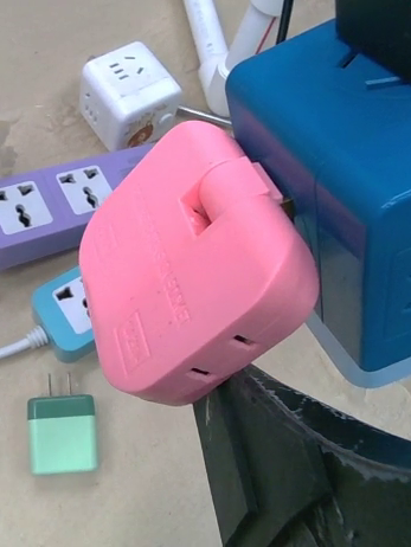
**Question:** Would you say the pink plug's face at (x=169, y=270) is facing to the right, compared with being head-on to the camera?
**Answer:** no

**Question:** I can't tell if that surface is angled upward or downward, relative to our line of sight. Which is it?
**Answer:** upward

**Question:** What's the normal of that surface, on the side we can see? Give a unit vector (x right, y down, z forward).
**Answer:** (-0.55, -0.27, -0.79)

